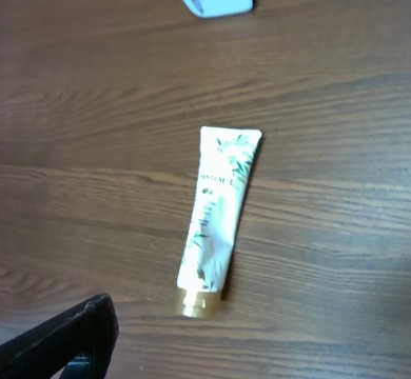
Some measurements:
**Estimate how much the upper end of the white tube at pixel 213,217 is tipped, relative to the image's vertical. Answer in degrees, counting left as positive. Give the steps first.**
Ends: upper 232,124; lower 193,317
Result: -11

